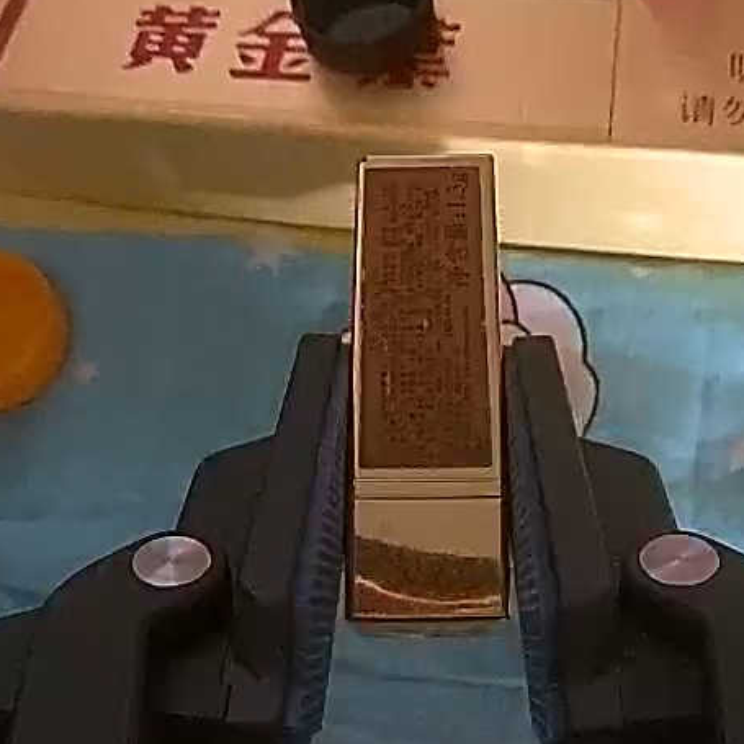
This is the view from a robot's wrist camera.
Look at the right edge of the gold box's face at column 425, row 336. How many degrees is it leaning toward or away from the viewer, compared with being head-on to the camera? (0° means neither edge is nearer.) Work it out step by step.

Normal (right, down, forward): x=-0.11, y=-0.37, z=-0.92
Result: 4° toward.

